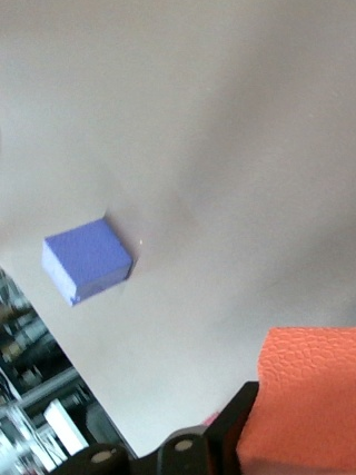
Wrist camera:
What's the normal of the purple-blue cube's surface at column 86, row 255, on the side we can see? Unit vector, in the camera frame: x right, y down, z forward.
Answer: x=0.06, y=-0.34, z=-0.94
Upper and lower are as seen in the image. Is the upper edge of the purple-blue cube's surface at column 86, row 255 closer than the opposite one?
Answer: no
